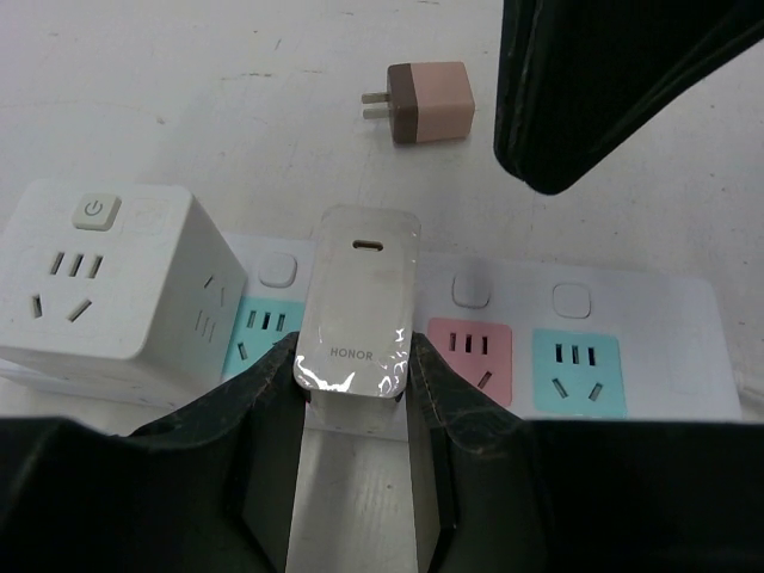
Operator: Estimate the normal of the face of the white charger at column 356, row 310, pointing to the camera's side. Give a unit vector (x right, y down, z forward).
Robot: (0.00, -0.43, -0.90)
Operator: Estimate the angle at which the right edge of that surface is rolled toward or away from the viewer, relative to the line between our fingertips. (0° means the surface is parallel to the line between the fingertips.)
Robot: 0°
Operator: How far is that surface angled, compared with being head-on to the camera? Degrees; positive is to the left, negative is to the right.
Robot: 3
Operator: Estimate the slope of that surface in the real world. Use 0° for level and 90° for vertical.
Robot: 2°
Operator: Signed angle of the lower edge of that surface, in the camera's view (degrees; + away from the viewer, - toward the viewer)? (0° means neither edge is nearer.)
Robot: -23
